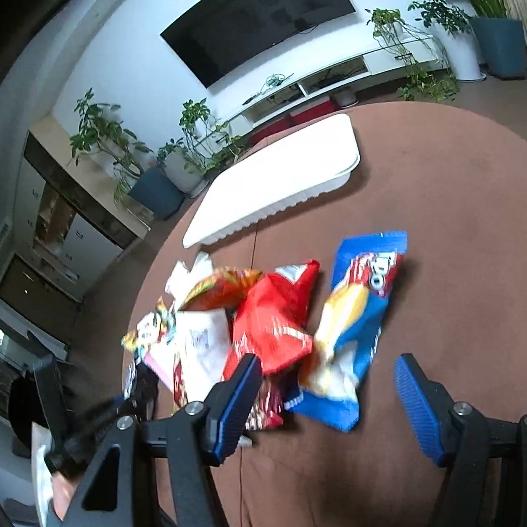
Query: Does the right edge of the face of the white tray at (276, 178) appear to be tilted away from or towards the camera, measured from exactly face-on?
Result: towards
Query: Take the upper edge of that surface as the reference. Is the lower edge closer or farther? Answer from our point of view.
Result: closer
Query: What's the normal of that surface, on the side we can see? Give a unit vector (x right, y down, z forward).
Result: x=-0.59, y=-0.59, z=-0.54
